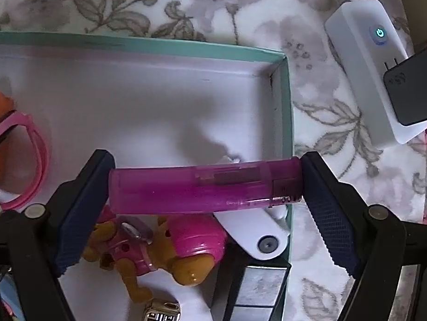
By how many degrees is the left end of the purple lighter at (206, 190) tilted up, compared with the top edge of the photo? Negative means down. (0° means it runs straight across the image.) -5
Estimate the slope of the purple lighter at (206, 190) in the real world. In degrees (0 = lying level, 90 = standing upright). 2 degrees.
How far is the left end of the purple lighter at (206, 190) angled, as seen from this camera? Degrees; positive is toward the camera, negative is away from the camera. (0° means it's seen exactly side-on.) 5
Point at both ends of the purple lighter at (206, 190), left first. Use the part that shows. (108, 194) and (303, 177)
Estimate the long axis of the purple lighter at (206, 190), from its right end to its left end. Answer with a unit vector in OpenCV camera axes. x=-0.99, y=0.09, z=-0.10
